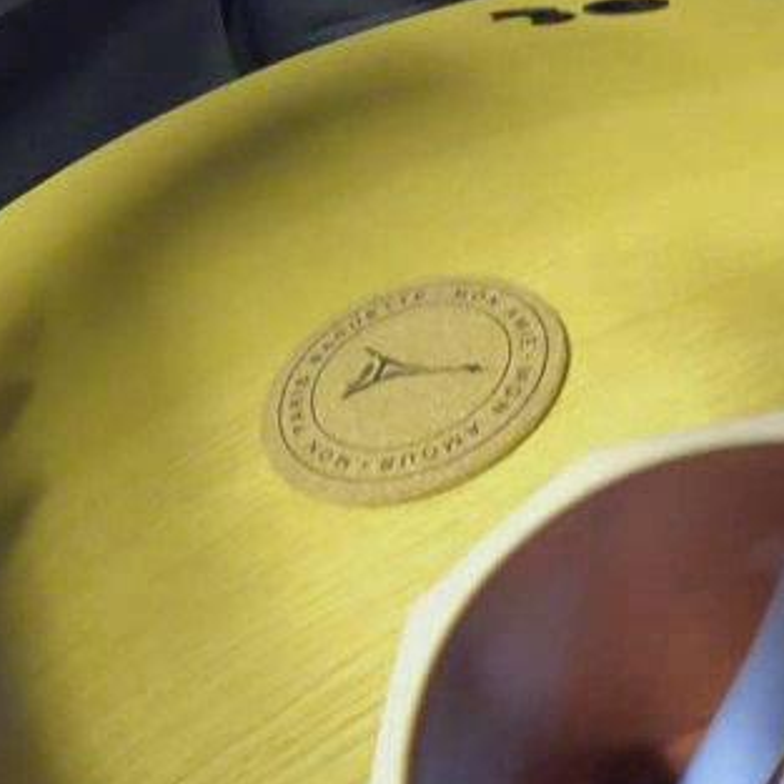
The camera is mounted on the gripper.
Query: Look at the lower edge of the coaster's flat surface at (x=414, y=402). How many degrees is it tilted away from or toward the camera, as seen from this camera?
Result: 43° toward
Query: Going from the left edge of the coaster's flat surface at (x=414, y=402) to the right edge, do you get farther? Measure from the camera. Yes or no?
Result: no
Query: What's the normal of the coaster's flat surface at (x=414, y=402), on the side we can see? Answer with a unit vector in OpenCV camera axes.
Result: [-0.37, -0.65, -0.67]
